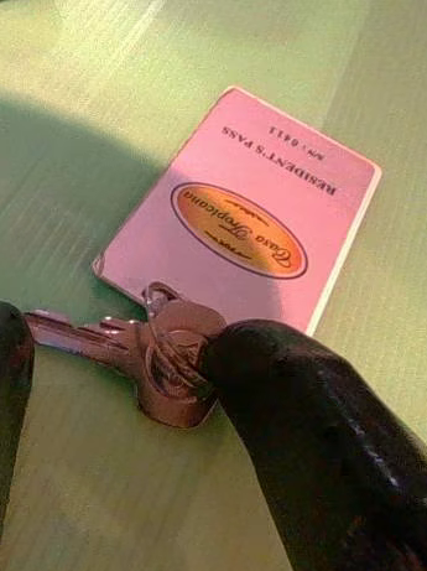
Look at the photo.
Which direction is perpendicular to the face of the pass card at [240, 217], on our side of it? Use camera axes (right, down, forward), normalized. x=0.37, y=-0.45, z=-0.81
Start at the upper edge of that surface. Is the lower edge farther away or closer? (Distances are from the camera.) closer
